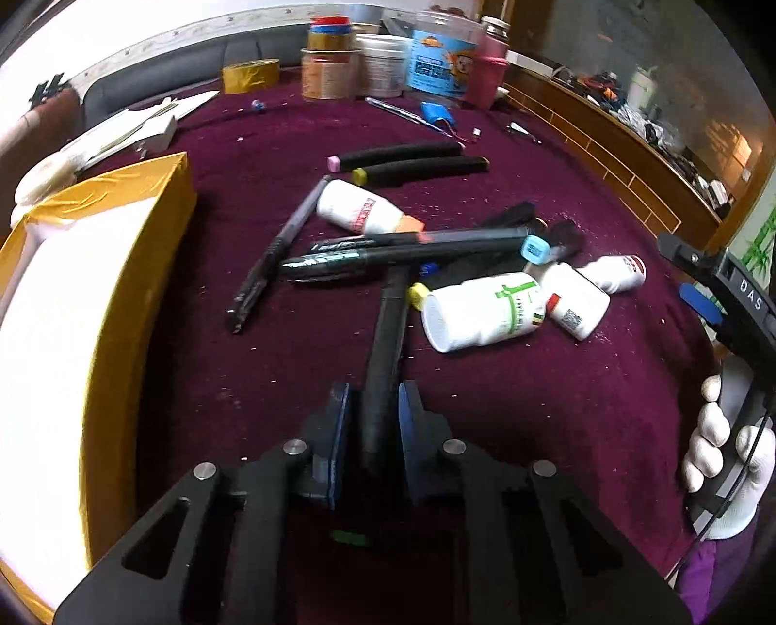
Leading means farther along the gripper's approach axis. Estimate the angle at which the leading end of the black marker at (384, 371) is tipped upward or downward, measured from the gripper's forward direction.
40 degrees up

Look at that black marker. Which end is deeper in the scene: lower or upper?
upper

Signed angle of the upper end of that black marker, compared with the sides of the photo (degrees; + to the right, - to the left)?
7

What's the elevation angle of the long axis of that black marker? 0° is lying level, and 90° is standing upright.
1 degree

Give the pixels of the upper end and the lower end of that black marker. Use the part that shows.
(396, 264) and (369, 477)

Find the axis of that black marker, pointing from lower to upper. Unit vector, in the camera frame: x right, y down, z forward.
x=0.10, y=-0.81, z=0.58

